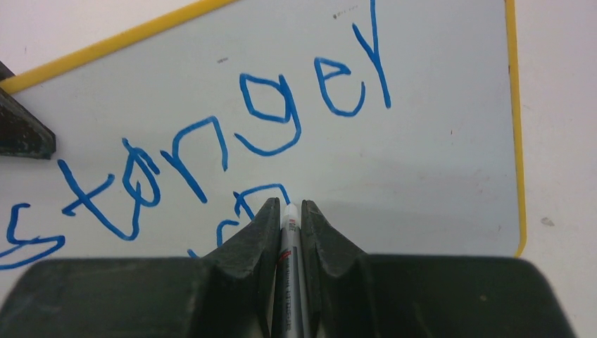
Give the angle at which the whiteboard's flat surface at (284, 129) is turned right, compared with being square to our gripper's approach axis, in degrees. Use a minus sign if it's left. 16
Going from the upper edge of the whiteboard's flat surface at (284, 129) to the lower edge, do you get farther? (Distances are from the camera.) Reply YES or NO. YES
